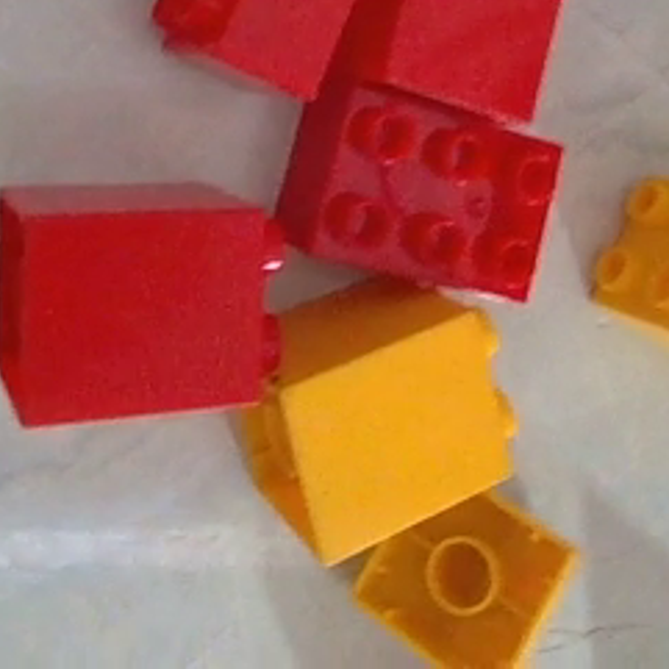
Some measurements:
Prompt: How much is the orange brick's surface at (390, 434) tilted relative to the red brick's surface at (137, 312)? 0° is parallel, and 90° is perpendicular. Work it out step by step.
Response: Normal (right, down, forward): [0.41, 0.24, -0.88]
Other normal: [0.39, 0.22, -0.89]
Result: 2°

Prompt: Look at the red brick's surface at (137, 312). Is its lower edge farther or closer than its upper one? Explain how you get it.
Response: Normal (right, down, forward): [0.39, 0.22, -0.89]
Result: farther

